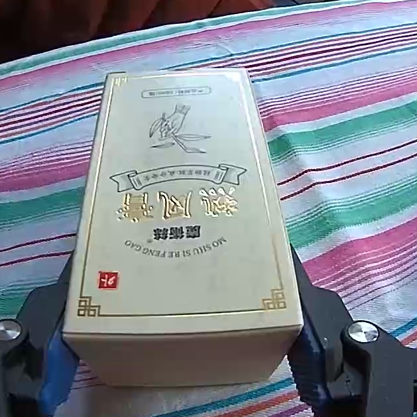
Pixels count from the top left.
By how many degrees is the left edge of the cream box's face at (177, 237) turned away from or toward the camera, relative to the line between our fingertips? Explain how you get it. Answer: Normal (right, down, forward): x=0.01, y=-0.59, z=-0.80
Line between the fingertips: x=1.00, y=0.00, z=0.07
Result: 2 degrees away from the camera
